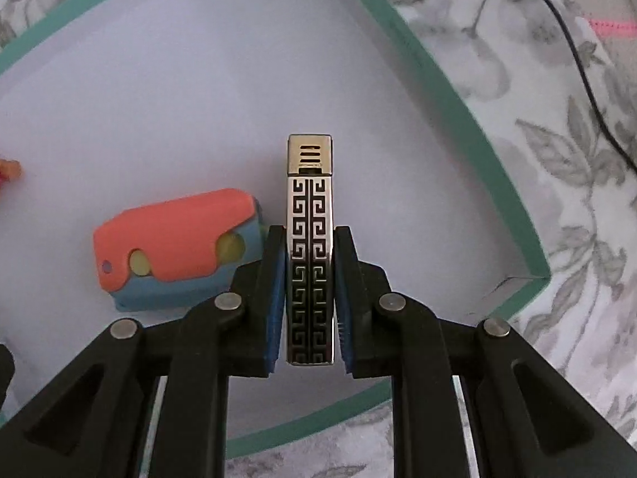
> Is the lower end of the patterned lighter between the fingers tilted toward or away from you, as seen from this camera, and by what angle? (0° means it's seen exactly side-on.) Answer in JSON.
{"direction": "toward", "degrees": 3}
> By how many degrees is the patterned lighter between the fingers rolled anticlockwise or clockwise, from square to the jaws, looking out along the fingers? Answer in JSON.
{"direction": "clockwise", "degrees": 1}
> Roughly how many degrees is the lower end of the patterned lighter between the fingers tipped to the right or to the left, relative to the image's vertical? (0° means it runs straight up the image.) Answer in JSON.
{"direction": "left", "degrees": 1}
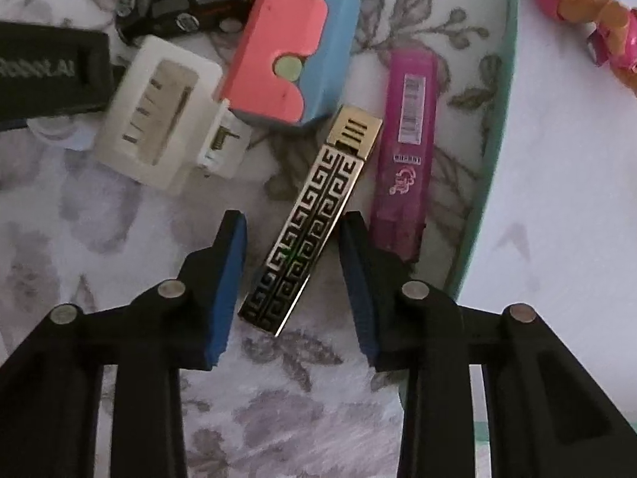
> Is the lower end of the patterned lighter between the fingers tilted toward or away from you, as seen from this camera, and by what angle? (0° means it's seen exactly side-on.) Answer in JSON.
{"direction": "away", "degrees": 6}
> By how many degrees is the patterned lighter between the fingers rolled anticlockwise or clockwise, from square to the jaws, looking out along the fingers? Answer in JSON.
{"direction": "clockwise", "degrees": 28}
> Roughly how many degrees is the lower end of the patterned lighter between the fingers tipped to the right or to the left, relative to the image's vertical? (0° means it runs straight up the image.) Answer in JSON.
{"direction": "left", "degrees": 26}
